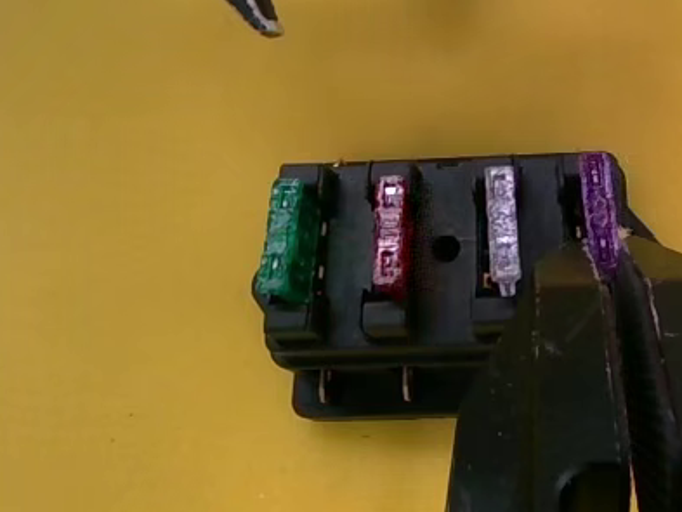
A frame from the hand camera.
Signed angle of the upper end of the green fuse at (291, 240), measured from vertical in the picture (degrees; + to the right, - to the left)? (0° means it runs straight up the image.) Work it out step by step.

Ends: upper (300, 180); lower (282, 302)
Result: 8

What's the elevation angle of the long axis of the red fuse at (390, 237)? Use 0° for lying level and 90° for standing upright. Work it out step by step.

Ends: lower (390, 299); upper (390, 176)
Axis, upper to lower (right, down, forward): (-0.02, 0.94, -0.34)
Up: (-0.27, -0.29, -0.92)
Result: 2 deg

